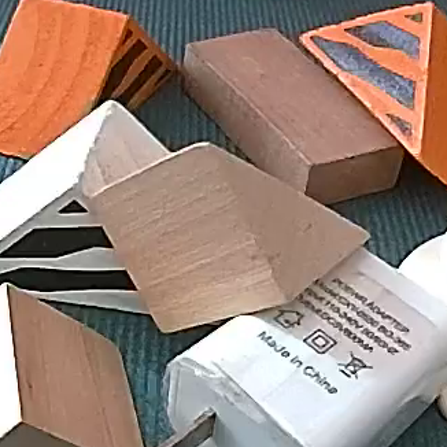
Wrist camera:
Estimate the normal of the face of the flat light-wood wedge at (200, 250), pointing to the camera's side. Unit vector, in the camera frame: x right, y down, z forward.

[-0.48, 0.21, -0.85]

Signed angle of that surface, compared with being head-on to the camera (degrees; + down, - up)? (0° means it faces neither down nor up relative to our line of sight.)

16

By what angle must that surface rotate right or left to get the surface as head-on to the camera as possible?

turn it right by 31 degrees

